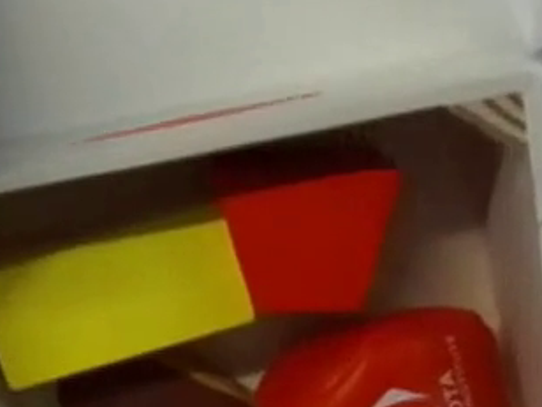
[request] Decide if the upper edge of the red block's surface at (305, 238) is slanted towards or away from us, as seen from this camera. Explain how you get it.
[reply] Normal (right, down, forward): (0.08, 0.27, -0.96)
Result: towards
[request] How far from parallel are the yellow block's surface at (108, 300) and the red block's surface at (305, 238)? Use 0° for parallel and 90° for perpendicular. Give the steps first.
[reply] Normal (right, down, forward): (0.07, 0.16, -0.98)
Other normal: (0.08, 0.27, -0.96)
Result: 6°
